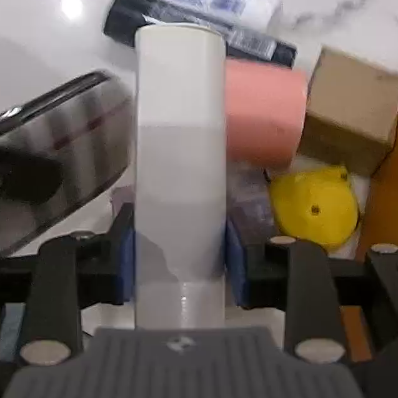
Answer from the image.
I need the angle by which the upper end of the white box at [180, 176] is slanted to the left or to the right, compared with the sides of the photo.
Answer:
0°.
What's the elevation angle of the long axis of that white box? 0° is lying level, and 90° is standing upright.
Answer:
23°.
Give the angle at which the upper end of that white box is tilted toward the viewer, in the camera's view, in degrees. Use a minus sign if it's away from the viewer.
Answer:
-4
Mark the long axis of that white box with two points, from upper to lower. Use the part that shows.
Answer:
[180, 22] and [181, 329]
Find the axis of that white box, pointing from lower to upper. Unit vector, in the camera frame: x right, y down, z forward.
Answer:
(-0.01, -1.00, 0.01)
